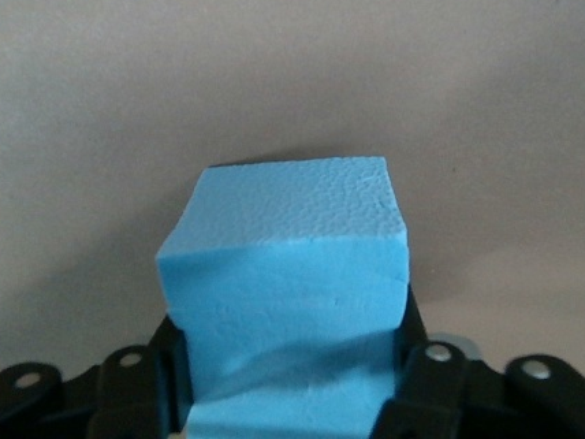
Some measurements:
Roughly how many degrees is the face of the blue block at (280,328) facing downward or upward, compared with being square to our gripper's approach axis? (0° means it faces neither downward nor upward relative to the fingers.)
6° down.
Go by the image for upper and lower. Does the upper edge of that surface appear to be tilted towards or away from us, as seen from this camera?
Towards.
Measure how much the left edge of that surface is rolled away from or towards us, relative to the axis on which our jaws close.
1° towards.
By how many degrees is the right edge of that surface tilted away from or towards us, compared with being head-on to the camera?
4° towards.
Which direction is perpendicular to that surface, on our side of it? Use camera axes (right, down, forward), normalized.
[-0.04, 0.41, -0.91]
